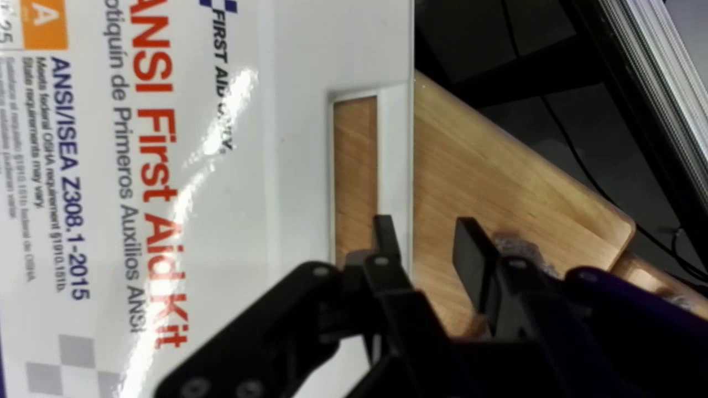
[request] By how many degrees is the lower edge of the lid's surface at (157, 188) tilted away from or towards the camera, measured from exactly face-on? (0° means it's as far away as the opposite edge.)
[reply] Away from the camera by 6°.
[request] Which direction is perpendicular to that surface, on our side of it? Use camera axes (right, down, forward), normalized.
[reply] (0.08, 0.12, -0.99)
